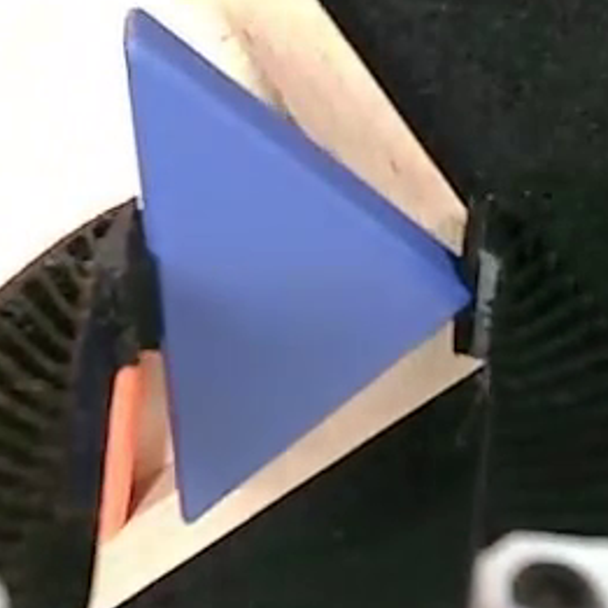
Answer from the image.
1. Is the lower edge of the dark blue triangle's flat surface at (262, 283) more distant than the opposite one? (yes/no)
Yes
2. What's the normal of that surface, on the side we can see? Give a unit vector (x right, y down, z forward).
x=0.02, y=0.46, z=-0.89
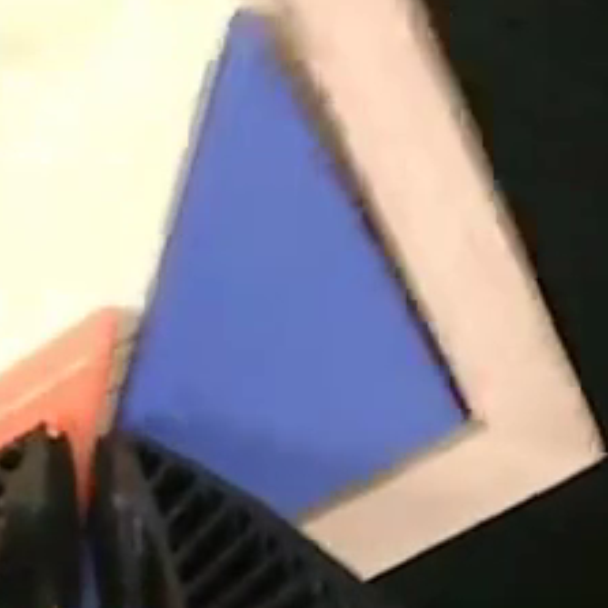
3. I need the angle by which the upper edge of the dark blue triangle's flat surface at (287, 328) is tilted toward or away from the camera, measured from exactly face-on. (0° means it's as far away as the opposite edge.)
Toward the camera by 21°
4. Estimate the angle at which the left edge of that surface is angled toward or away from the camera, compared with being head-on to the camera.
Toward the camera by 11°
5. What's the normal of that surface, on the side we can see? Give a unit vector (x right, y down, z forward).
x=0.20, y=0.34, z=-0.92
